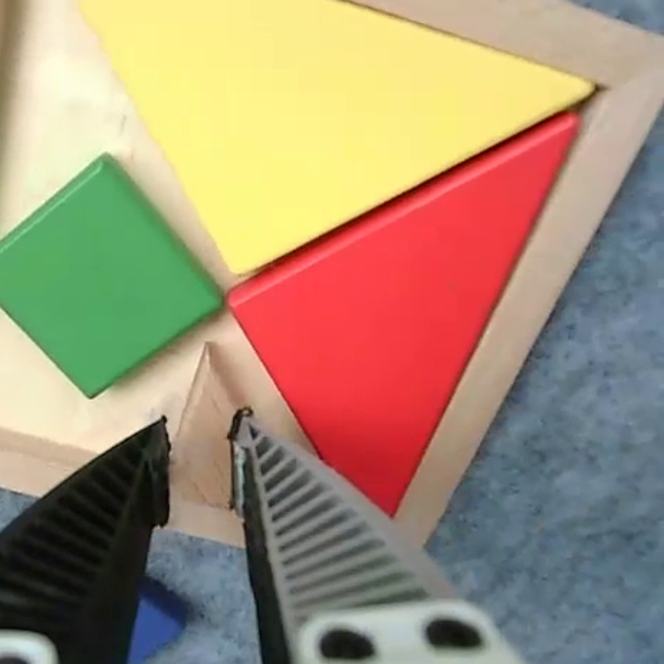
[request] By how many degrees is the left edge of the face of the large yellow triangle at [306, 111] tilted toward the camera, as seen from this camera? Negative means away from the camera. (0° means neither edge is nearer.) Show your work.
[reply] Normal (right, down, forward): (0.16, 0.36, -0.92)
Result: 7
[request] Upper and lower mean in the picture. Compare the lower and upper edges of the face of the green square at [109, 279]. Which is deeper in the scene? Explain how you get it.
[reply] Normal (right, down, forward): (0.15, 0.38, -0.91)
Result: The lower edge
